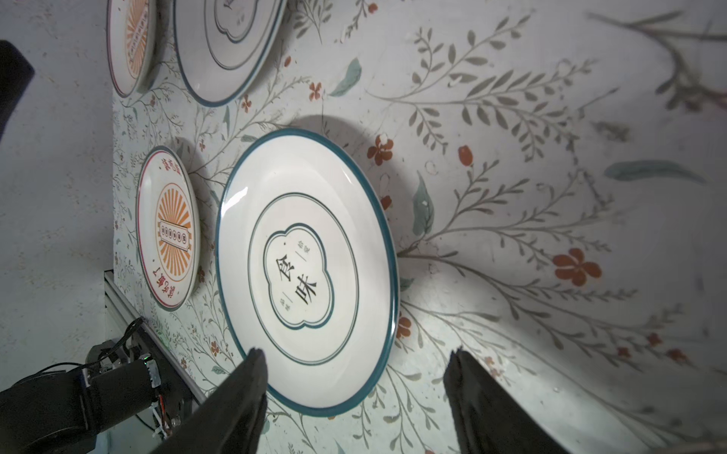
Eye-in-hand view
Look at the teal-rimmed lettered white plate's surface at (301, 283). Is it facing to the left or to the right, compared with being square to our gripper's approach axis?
left
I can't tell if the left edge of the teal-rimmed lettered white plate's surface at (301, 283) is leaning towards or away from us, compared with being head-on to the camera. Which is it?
away
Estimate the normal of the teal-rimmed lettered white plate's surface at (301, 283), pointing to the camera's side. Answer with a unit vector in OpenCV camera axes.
(-0.57, 0.05, -0.82)
